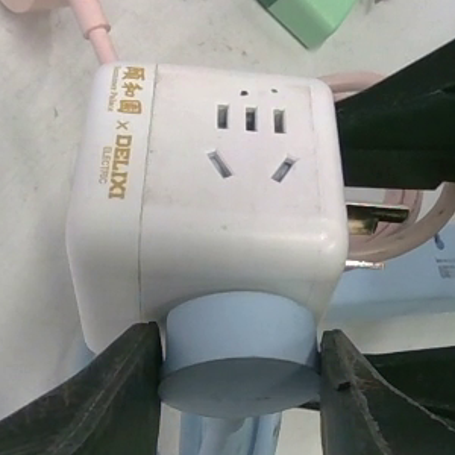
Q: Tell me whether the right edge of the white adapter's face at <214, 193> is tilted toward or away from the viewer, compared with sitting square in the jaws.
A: away
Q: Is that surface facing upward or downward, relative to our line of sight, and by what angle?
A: 36° up
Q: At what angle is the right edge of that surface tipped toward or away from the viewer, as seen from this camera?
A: 5° away
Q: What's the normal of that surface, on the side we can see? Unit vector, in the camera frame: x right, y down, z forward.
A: [0.09, -0.55, -0.83]
